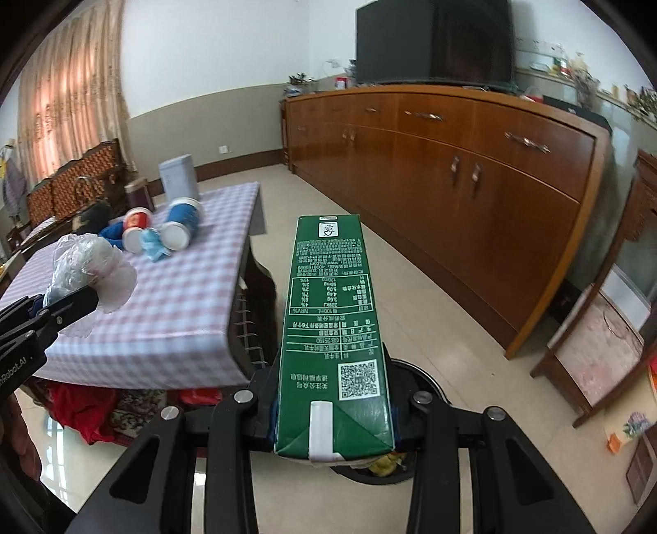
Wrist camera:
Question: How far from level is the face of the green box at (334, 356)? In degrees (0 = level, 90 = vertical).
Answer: 8 degrees

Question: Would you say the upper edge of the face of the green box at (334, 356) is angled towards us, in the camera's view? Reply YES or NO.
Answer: NO

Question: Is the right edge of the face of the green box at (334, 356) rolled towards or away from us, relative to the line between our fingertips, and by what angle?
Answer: Towards by 3 degrees

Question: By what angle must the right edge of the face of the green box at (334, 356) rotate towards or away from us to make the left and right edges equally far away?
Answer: Turn it away from us by 2 degrees

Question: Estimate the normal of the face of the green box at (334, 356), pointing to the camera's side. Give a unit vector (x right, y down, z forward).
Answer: x=-0.05, y=-0.72, z=-0.69

